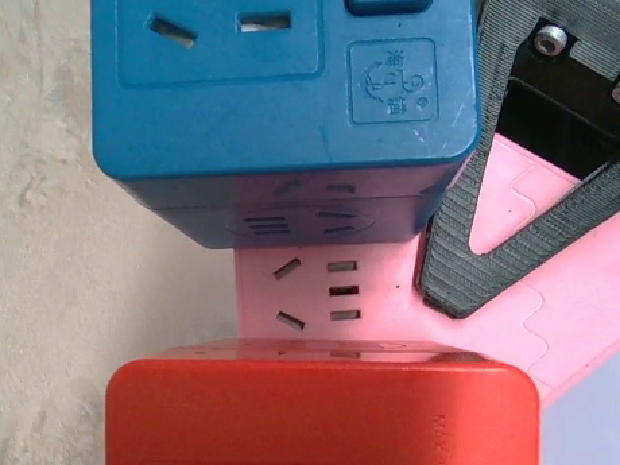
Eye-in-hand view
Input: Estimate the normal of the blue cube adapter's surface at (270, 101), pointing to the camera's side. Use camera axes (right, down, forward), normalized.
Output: (-0.08, -0.15, -0.99)
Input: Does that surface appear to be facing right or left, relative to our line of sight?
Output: Left
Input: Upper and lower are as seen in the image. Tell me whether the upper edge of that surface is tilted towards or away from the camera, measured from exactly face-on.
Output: Away from the camera
